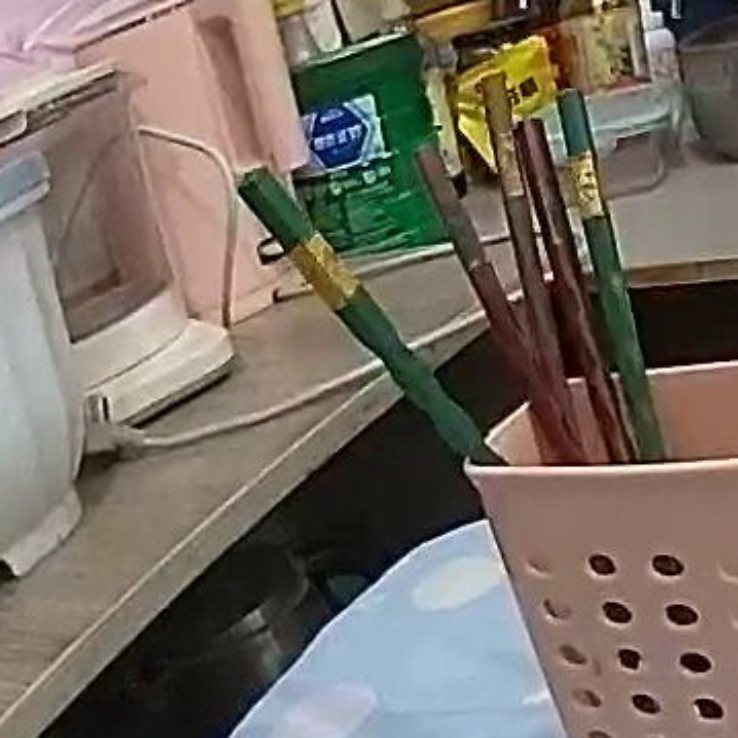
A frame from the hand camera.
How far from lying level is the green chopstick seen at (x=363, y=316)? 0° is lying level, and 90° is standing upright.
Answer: 69°
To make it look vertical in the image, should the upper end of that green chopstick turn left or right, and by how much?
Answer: Turn it right by 39°
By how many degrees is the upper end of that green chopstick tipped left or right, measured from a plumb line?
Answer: Left by 21°
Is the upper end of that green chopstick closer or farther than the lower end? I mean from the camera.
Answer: Closer
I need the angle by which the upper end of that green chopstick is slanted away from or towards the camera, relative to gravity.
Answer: Towards the camera by 3°
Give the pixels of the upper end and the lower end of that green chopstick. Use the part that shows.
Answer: (x=248, y=169) and (x=483, y=462)
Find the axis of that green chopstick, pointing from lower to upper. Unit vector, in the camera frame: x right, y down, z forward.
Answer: x=-0.63, y=-0.71, z=-0.30
